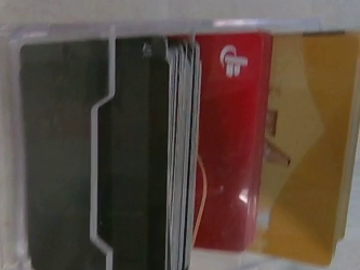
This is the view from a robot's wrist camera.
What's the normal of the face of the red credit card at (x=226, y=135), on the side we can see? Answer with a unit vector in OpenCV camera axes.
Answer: [0.06, 0.20, -0.98]
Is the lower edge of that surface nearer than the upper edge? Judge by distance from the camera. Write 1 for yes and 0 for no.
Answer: 0
